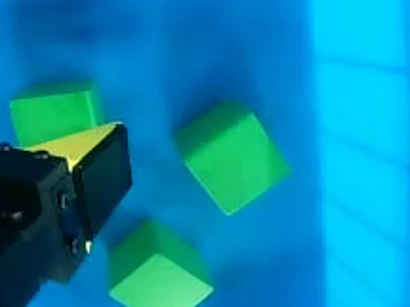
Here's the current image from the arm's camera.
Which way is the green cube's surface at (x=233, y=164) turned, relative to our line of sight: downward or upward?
Down.
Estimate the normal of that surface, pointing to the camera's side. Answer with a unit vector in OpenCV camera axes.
[0.21, 0.29, -0.93]
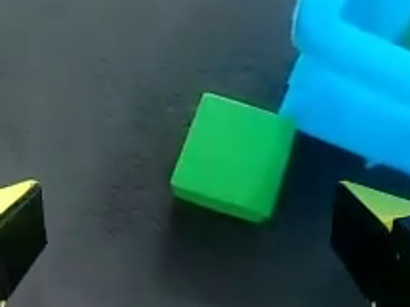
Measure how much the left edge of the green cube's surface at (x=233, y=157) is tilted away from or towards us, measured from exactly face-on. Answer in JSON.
{"direction": "towards", "degrees": 5}
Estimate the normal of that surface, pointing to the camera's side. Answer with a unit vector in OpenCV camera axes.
[0.01, -0.23, -0.97]
